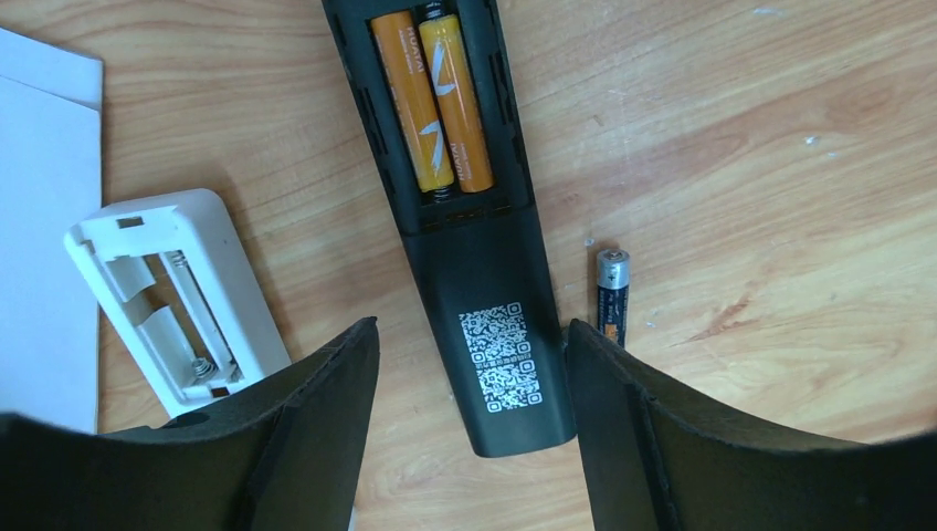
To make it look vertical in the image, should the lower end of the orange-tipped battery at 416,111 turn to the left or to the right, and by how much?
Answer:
Turn it to the left by 15 degrees.
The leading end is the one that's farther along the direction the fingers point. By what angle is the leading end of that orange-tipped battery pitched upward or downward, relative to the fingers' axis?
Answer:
Upward by 64 degrees.
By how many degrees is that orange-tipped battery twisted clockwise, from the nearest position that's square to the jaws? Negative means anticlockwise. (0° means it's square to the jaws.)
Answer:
-15
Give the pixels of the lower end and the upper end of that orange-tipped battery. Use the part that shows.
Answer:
440,197 and 390,14
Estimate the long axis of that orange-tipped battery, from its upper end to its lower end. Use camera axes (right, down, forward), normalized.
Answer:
[0.23, 0.88, 0.41]
